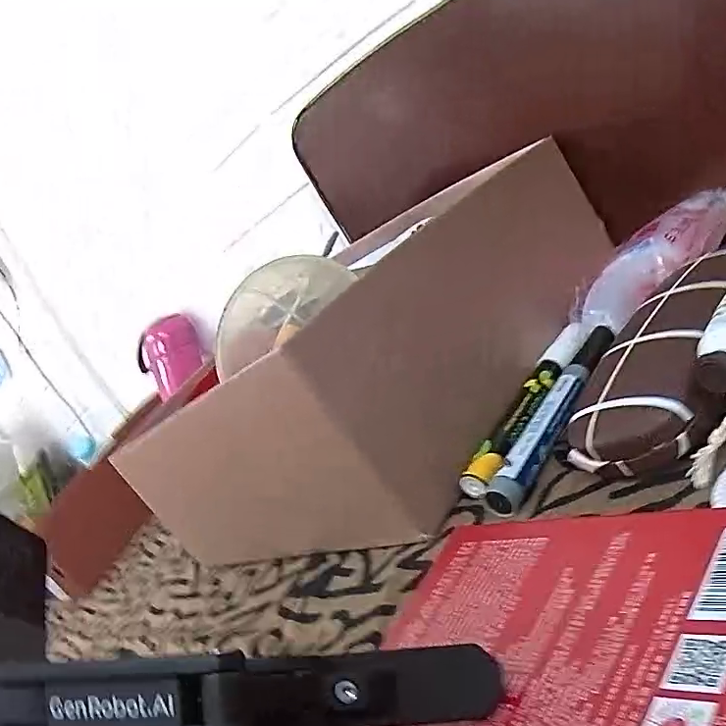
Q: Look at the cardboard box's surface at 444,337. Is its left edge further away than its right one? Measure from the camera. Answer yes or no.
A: No.
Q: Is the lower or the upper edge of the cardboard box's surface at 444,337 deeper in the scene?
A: The upper edge.
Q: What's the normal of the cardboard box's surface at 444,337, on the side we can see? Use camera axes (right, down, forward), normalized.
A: (0.56, -0.24, -0.80)
